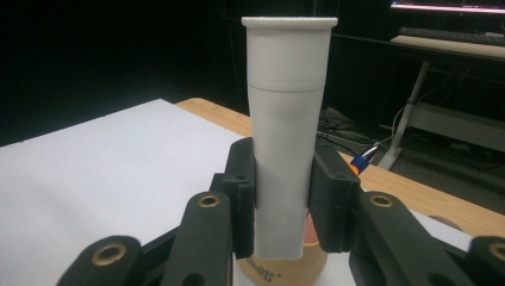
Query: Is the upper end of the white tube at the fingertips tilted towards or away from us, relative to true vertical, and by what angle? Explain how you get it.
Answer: Ends: upper (292, 16); lower (277, 259)
Axis, lower to upper (right, down, forward): (0.00, -0.88, -0.47)
Up: (0.09, -0.86, -0.50)
Result: 1 degree away from us.
